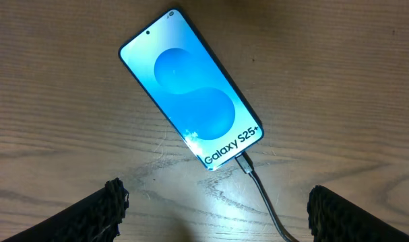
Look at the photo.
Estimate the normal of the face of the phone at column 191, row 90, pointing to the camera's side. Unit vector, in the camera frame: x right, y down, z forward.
(-0.04, 0.23, -0.97)
